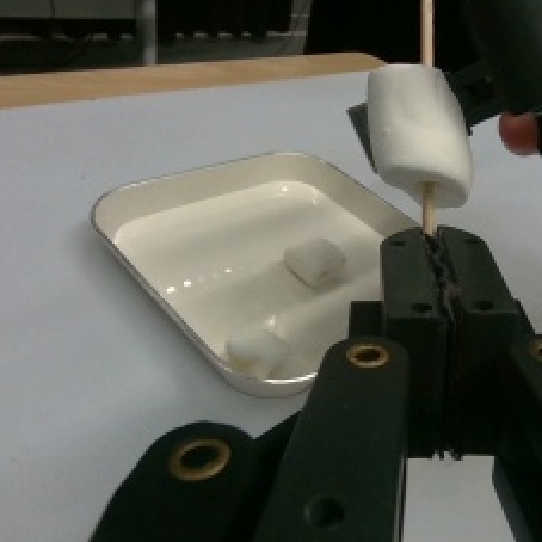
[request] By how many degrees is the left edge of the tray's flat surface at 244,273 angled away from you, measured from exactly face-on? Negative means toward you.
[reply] -8
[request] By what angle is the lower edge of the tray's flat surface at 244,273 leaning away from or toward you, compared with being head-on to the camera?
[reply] 49 degrees toward me
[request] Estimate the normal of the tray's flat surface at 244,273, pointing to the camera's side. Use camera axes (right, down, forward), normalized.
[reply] (0.12, -0.76, -0.64)
